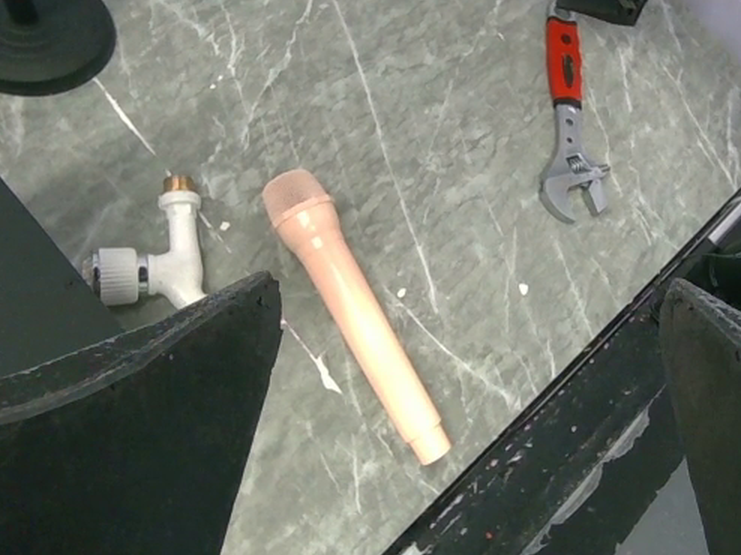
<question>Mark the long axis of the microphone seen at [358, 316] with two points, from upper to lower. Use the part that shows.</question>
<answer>[282, 174] and [436, 460]</answer>
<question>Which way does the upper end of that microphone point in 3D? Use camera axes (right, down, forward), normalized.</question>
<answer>[-0.48, -0.88, 0.08]</answer>
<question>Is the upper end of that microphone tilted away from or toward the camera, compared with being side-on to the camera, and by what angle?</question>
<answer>2° away from the camera</answer>
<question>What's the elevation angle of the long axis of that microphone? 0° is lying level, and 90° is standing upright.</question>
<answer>5°</answer>
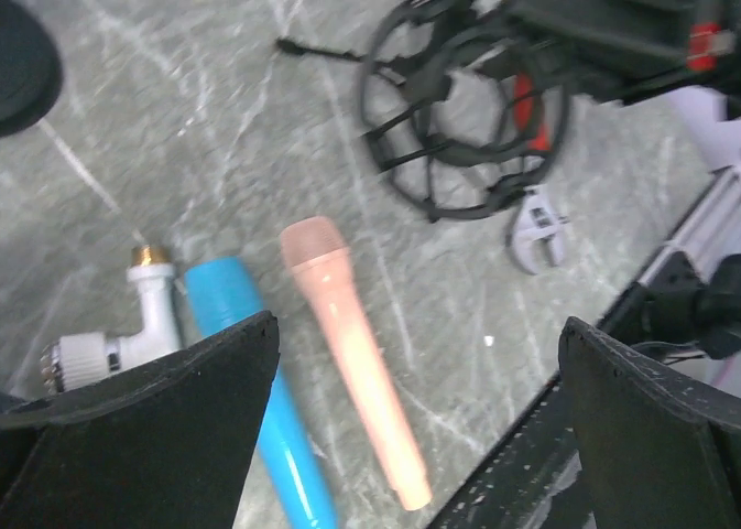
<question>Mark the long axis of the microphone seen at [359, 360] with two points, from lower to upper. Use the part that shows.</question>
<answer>[420, 508] and [302, 221]</answer>
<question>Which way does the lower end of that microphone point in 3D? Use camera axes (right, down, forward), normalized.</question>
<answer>[0.37, 0.93, 0.05]</answer>
